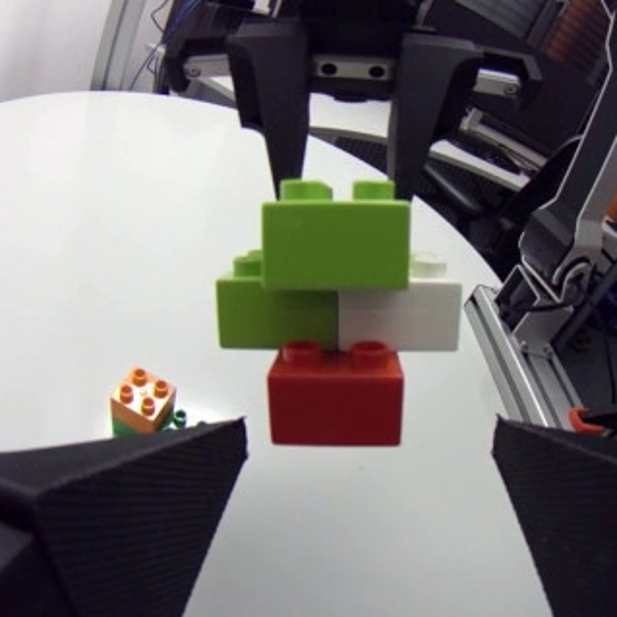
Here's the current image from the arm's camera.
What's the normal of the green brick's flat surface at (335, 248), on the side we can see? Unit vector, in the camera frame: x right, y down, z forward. [-0.07, 0.25, -0.97]
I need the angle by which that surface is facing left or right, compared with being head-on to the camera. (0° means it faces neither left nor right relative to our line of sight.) 1 degree left.
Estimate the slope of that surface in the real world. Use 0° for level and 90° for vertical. 69 degrees.
